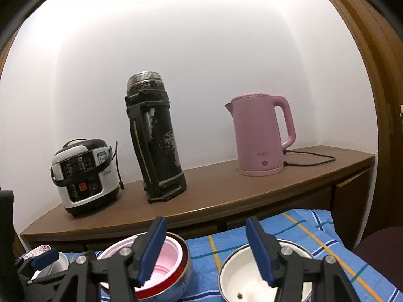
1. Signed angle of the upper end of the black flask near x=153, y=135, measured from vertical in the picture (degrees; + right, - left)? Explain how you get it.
Ends: upper x=145, y=70; lower x=167, y=200
Result: -10
